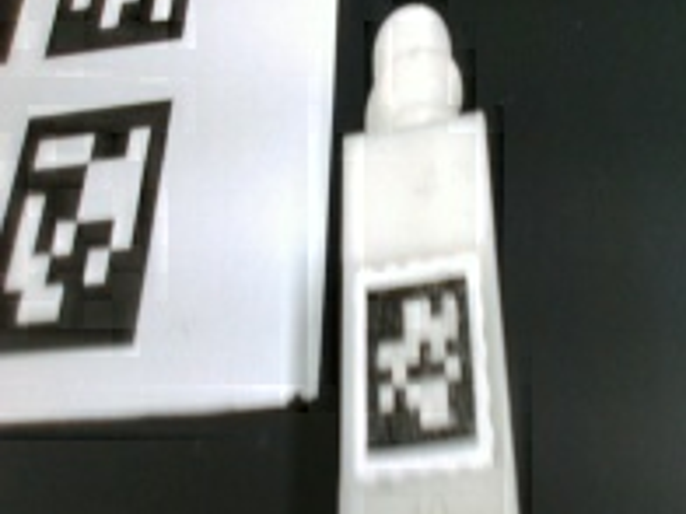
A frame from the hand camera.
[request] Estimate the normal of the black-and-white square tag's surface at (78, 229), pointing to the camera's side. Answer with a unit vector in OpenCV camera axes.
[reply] [-0.20, -0.54, -0.82]
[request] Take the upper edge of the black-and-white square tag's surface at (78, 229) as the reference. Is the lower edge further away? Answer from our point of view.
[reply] no
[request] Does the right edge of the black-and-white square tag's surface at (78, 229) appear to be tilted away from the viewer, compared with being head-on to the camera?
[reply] no
